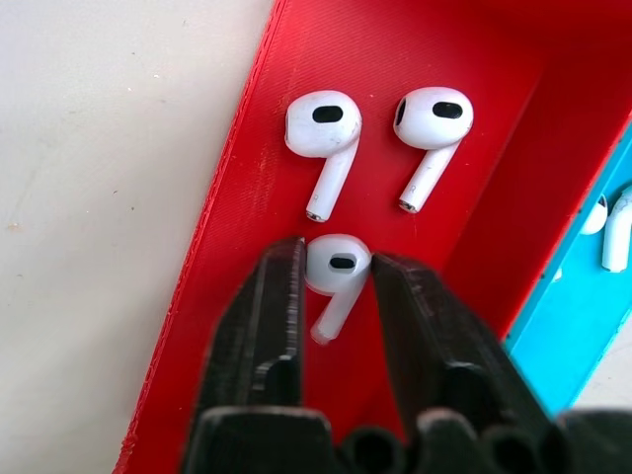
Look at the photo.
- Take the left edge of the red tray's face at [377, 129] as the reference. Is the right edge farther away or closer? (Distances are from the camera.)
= Farther away
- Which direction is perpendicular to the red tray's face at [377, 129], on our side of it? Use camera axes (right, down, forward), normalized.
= (0.16, 0.31, -0.94)
